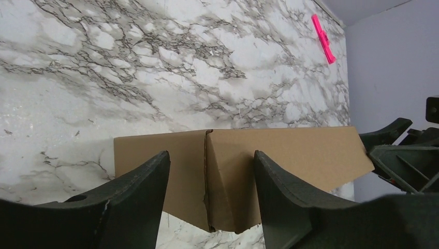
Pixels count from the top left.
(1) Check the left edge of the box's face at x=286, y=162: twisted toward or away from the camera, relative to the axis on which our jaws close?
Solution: Toward
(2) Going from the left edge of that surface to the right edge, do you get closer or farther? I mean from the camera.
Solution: Farther
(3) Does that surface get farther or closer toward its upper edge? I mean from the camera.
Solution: Farther
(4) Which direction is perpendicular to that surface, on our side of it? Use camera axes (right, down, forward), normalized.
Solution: (0.61, -0.34, -0.72)
